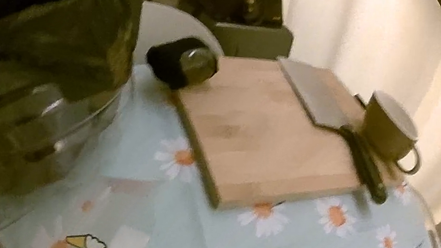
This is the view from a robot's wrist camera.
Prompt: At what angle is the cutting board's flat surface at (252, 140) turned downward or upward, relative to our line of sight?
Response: 46° up

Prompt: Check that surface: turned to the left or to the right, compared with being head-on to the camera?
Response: right

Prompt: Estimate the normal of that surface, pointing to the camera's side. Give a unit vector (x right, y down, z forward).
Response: [0.23, -0.72, -0.65]

